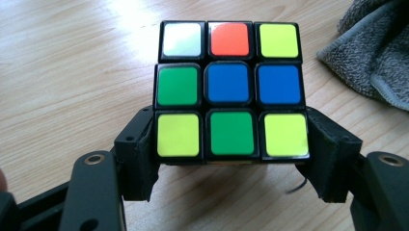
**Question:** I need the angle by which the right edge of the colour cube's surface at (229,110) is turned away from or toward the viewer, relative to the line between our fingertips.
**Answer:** toward by 1°

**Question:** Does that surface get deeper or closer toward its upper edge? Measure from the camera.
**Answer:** deeper

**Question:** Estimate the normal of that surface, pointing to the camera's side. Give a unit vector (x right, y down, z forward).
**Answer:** [-0.02, -0.19, -0.98]

